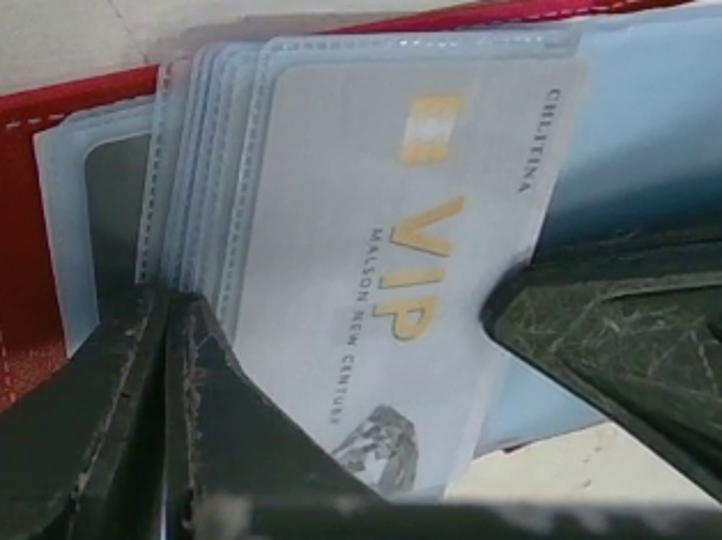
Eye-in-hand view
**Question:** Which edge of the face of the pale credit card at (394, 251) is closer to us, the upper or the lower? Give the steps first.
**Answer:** Normal (right, down, forward): [0.50, 0.54, -0.68]
Result: The upper edge

